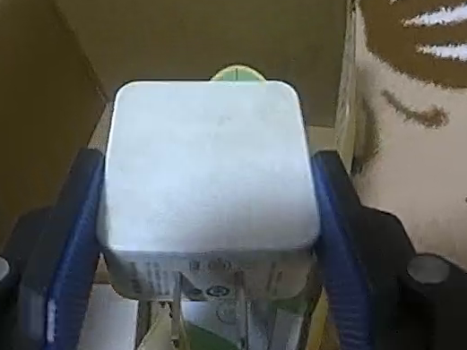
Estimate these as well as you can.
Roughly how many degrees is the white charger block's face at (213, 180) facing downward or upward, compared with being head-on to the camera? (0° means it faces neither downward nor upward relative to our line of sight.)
Up by 26°

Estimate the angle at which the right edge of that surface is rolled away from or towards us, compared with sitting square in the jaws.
Towards by 2°

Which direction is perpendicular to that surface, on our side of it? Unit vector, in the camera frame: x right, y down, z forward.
x=0.01, y=-0.44, z=-0.90

